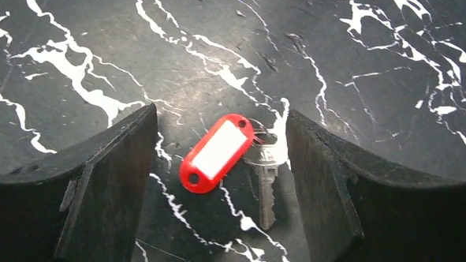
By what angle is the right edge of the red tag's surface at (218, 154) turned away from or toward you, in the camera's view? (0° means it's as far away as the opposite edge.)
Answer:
0°
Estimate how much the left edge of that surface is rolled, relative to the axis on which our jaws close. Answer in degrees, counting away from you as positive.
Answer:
-1
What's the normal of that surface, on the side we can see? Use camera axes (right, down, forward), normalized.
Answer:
(0.04, -0.07, -1.00)
